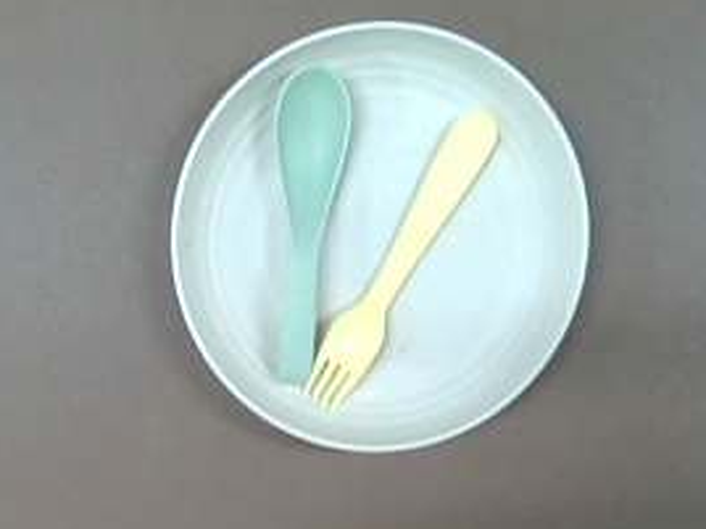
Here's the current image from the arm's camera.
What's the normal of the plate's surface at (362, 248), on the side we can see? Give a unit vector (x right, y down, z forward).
[0.05, -0.04, -1.00]
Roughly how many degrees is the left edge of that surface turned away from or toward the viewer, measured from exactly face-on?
Toward by 4°
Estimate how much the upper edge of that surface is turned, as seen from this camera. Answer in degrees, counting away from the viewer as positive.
3
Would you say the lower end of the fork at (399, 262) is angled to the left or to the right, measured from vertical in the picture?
Left
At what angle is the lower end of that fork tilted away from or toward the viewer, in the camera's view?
Toward by 6°
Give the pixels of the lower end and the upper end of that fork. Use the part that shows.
(317, 402) and (488, 111)
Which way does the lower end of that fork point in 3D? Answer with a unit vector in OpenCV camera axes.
[-0.51, 0.86, -0.07]
